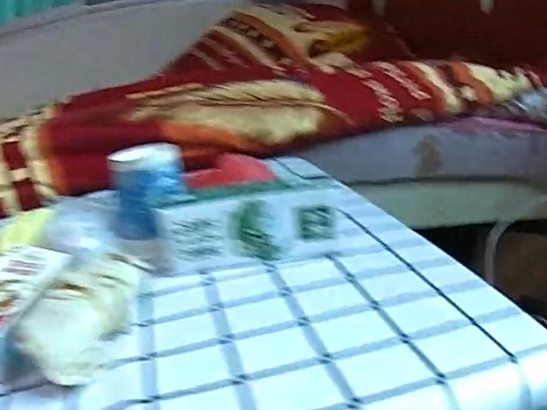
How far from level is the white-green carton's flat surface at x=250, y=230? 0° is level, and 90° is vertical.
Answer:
87 deg
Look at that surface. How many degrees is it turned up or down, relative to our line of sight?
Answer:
18 deg down
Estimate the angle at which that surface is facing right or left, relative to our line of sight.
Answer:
4 deg right
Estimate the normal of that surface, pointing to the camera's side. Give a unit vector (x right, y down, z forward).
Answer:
x=0.10, y=0.26, z=-0.96
